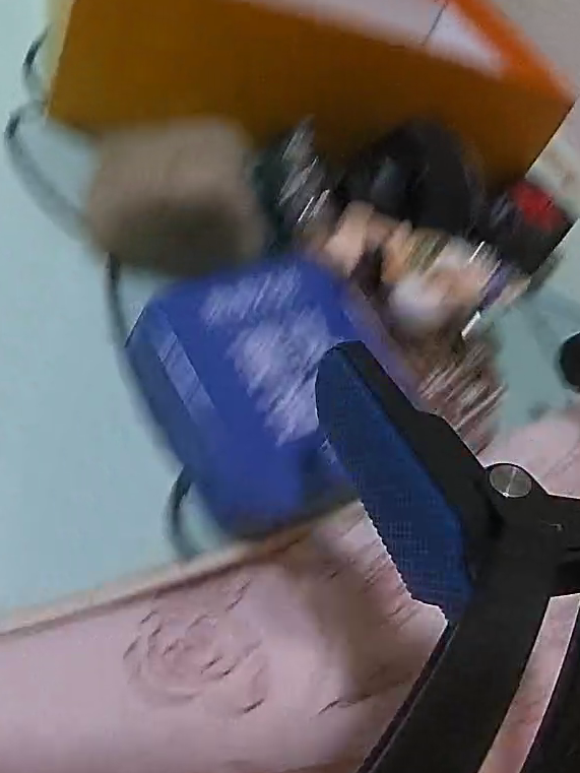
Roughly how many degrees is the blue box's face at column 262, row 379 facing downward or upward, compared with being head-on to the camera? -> Up by 29 degrees.
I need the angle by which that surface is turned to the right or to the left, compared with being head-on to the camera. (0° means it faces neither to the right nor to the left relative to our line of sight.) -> Right by 27 degrees.
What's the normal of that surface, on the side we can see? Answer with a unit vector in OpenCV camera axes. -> (0.44, -0.44, -0.79)
